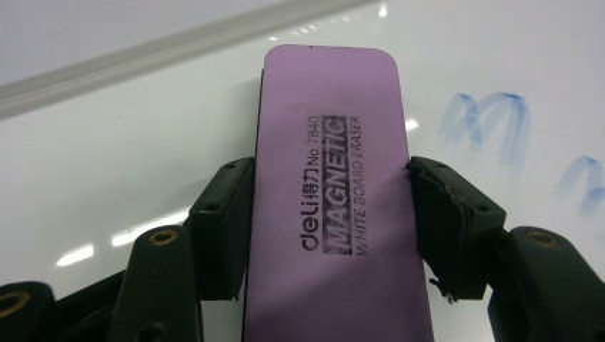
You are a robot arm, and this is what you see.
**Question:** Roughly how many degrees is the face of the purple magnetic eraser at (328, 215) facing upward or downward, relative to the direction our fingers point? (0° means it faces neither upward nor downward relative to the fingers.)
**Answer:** Upward by 40°.

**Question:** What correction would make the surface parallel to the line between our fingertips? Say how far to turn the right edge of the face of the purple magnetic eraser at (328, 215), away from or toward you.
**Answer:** Turn it toward me by 3°.

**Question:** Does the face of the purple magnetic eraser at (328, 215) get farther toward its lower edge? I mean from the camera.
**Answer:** Nope.

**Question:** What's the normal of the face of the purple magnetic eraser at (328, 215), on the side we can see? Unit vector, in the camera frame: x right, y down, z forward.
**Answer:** [0.05, -0.37, -0.93]

